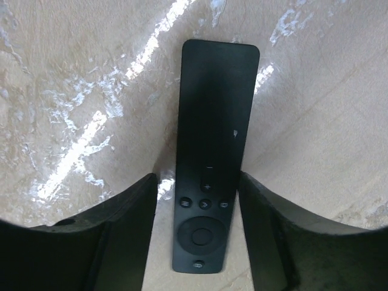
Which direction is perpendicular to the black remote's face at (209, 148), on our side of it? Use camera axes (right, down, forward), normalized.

(0.01, 0.34, -0.94)

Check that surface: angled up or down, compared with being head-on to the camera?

Down.

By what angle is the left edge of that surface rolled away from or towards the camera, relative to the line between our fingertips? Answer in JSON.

{"direction": "towards", "degrees": 2}

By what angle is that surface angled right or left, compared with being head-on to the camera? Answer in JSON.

{"direction": "right", "degrees": 4}

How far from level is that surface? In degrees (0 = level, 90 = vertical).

2 degrees.

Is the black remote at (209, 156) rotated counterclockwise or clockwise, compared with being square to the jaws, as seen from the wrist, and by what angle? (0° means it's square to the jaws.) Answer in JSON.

{"direction": "clockwise", "degrees": 6}

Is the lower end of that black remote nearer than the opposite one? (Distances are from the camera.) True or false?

False.

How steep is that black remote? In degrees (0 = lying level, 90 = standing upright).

1 degree.

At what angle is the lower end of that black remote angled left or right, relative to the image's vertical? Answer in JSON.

{"direction": "left", "degrees": 6}

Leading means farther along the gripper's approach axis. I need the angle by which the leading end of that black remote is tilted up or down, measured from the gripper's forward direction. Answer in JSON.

{"direction": "up", "degrees": 60}

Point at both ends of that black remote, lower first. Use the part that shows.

(195, 274) and (221, 42)

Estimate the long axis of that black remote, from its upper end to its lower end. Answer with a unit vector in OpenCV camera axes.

(-0.08, 0.94, 0.33)

